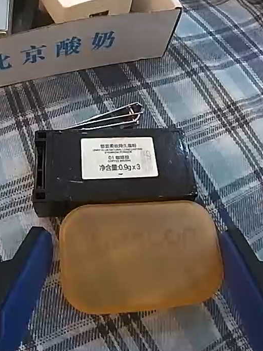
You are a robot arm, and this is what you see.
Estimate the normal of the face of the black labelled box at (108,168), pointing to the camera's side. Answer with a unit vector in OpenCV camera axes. x=0.14, y=-0.44, z=-0.89
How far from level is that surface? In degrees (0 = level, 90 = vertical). 0 degrees
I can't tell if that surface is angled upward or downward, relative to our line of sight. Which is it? Up
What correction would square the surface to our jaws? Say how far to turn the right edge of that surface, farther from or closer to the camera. Turn it 8 degrees closer to the camera
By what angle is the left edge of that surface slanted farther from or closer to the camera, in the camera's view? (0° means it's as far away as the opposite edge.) 5 degrees closer
